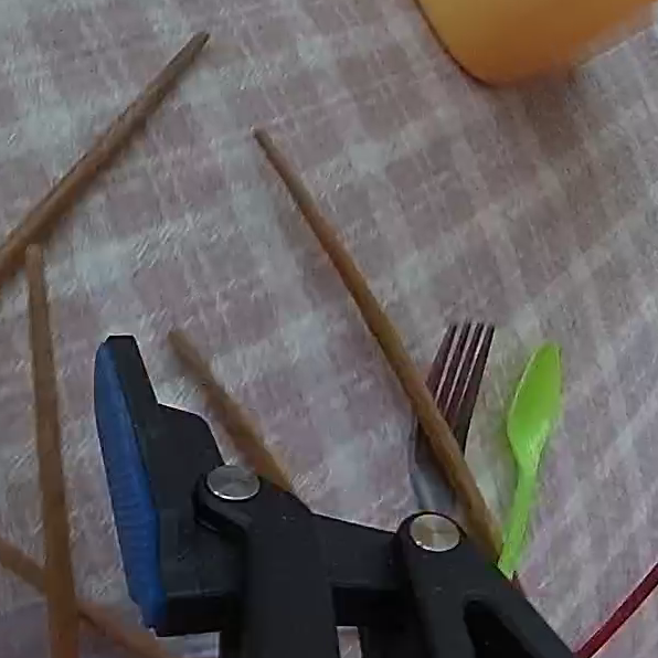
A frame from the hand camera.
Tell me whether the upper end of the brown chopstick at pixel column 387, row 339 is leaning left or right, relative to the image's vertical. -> Left
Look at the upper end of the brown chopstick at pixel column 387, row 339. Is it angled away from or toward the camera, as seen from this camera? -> Toward
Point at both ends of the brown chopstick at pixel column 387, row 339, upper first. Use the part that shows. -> column 256, row 129 and column 495, row 556
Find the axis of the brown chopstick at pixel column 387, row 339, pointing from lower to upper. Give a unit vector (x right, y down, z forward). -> [-0.52, -0.84, -0.16]
